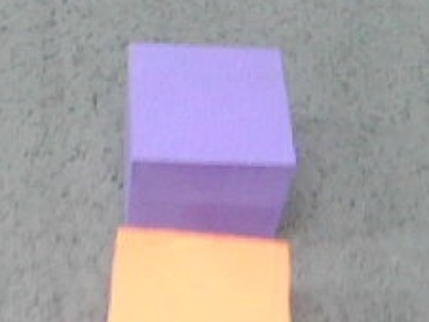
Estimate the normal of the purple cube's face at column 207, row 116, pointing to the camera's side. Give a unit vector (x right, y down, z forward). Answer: x=0.11, y=-0.65, z=-0.75
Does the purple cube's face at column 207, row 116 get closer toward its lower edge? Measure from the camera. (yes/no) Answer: yes
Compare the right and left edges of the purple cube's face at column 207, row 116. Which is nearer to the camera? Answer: left
